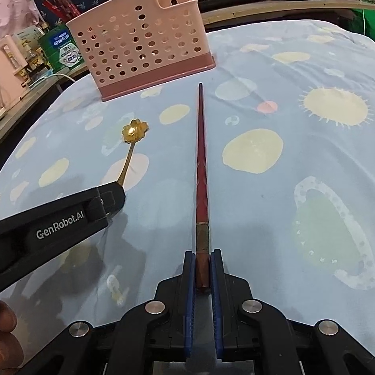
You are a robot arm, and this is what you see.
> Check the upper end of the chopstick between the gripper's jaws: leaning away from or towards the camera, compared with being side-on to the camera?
Away from the camera
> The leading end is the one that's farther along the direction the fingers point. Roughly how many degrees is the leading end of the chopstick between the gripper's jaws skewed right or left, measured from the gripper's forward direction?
Left by 1 degree
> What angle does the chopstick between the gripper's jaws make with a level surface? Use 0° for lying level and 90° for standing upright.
1 degree
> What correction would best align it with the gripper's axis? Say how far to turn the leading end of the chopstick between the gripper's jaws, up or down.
Turn it down by 33 degrees
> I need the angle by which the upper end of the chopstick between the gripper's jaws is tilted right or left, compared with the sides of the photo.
Left by 1 degree
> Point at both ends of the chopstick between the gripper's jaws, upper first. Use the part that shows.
column 201, row 83 and column 203, row 291
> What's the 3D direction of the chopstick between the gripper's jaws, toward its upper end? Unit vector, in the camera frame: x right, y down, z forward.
x=0.03, y=-0.72, z=0.70
